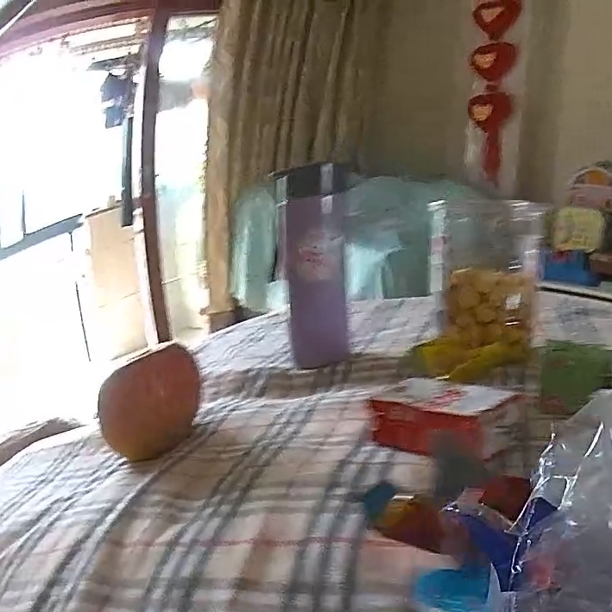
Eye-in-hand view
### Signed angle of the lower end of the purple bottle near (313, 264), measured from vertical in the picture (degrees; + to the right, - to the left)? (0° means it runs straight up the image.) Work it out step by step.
Ends: lower (322, 366); upper (311, 163)
Result: 3

